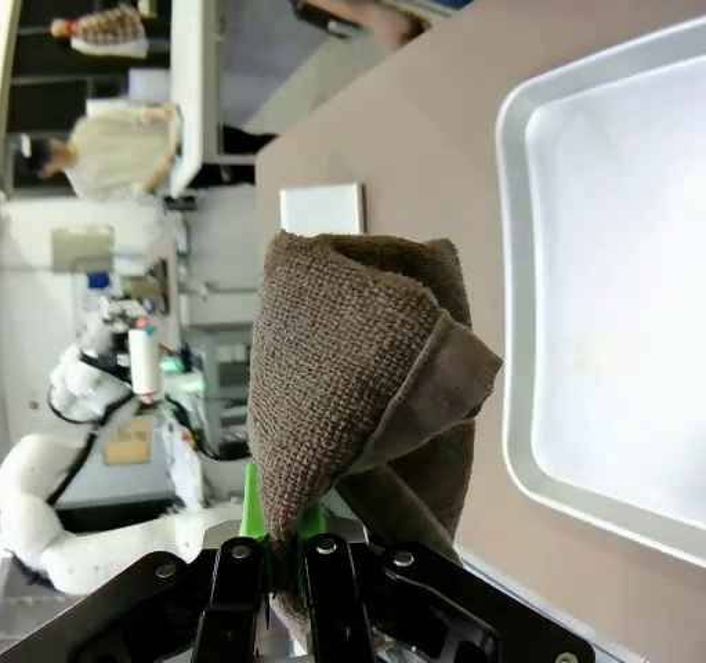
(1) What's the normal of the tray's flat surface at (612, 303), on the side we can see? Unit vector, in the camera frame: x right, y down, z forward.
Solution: [-0.86, 0.06, -0.50]
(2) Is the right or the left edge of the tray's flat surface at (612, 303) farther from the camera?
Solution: Left
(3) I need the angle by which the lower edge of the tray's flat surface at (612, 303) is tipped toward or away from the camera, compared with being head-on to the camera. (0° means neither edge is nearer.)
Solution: 1° away
